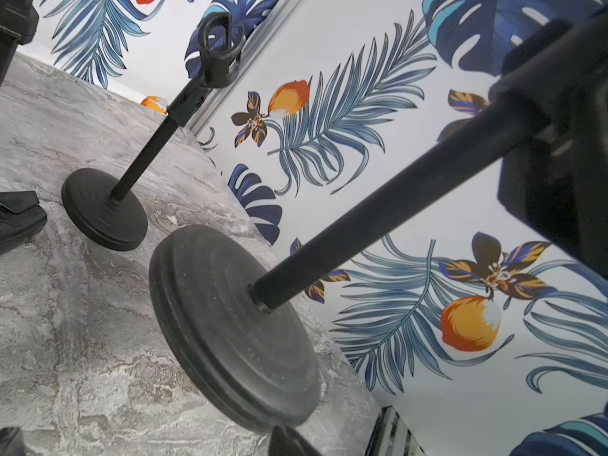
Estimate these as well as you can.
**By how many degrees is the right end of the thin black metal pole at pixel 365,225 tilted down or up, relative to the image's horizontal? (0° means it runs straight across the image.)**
35 deg up.

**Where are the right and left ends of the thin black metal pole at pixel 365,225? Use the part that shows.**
534,105 and 255,302

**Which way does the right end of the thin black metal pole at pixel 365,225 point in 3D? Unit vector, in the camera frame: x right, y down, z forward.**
x=0.77, y=-0.62, z=-0.15

